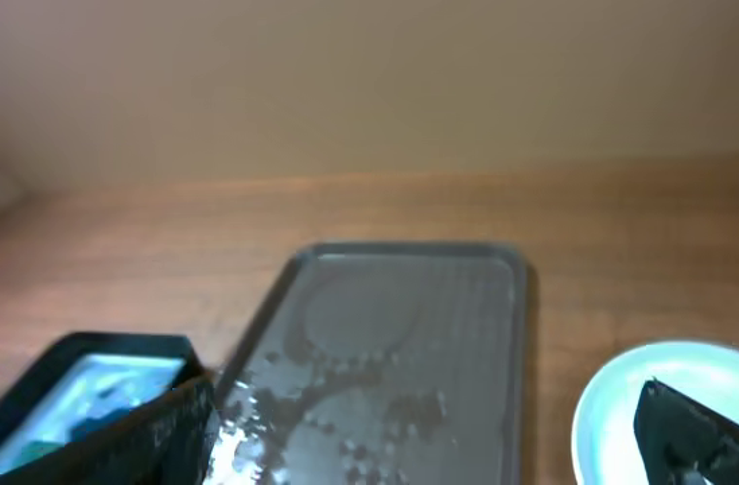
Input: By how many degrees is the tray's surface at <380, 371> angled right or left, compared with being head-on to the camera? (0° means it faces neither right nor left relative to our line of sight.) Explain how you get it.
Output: Normal (right, down, forward): [-0.25, -0.74, -0.62]
Result: 17° left
